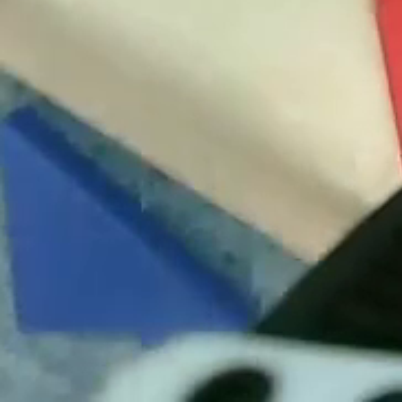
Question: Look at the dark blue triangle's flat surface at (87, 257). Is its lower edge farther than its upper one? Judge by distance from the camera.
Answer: yes

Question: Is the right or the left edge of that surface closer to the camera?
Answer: right

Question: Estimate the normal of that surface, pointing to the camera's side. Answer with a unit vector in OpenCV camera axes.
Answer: (-0.36, 0.51, -0.78)

